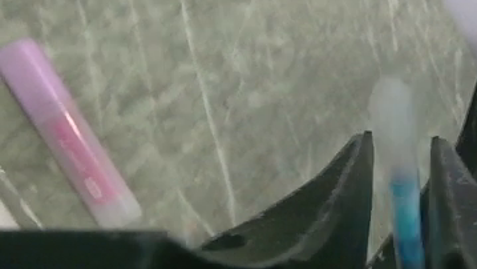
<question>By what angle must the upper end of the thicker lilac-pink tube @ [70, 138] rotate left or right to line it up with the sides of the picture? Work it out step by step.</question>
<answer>Ends: upper [13, 42]; lower [123, 227]
Result: turn it right by 31°</answer>
